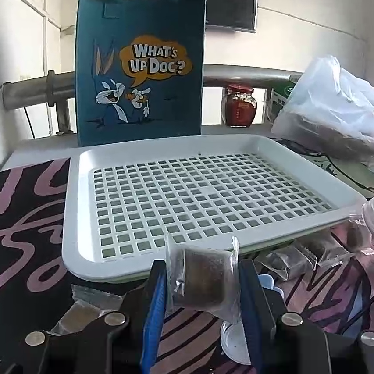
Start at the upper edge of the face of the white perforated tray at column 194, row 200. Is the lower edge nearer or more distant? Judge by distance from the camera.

nearer

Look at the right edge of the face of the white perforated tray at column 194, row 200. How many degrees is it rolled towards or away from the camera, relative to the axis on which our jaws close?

away from the camera by 2°

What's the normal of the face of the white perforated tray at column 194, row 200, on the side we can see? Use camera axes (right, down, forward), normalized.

x=0.03, y=-0.88, z=-0.47

